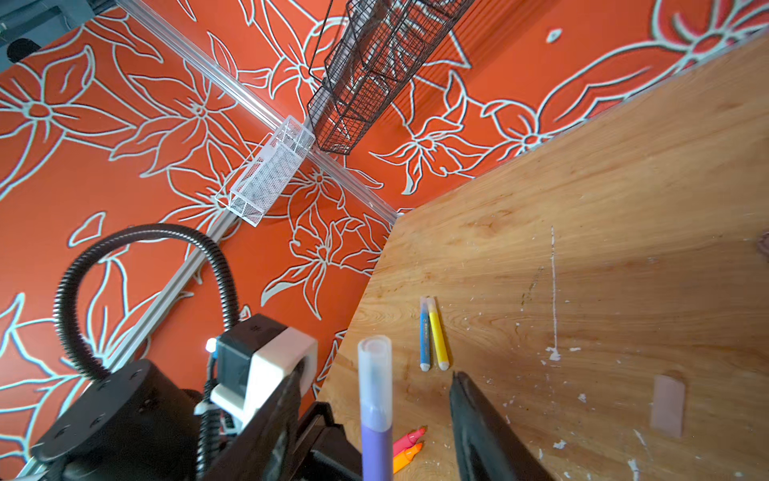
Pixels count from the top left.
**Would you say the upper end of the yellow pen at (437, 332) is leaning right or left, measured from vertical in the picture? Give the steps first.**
Ends: upper (429, 296); lower (444, 370)
Result: Left.

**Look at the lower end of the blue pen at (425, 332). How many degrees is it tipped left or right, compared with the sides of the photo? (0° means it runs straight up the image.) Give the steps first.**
Ends: lower (425, 371); upper (424, 297)
Result: 1 degree right.

